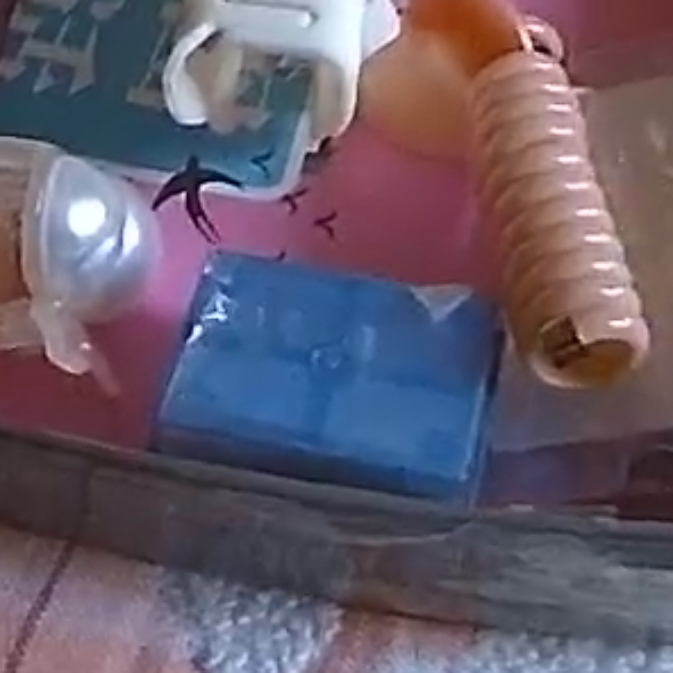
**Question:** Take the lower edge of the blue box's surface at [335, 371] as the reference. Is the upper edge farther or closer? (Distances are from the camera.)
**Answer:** Farther.

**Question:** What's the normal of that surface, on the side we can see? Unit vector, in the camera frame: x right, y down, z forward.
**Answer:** (0.03, -0.52, -0.85)

